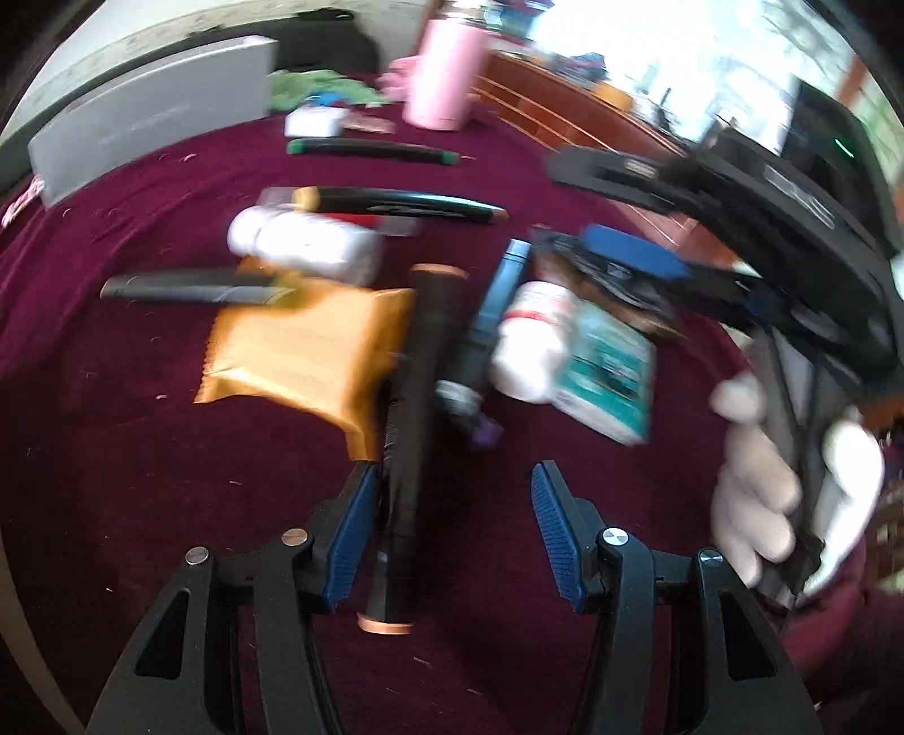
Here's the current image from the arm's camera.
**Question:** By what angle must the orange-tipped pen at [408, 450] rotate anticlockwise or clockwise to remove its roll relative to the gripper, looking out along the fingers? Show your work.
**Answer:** Ends: upper [440, 264]; lower [385, 635]
Axis, lower to upper (right, down, forward): x=0.11, y=-0.88, z=0.47
Fingers: x=-0.01, y=-0.22, z=0.98
Result: turn it anticlockwise by 8 deg

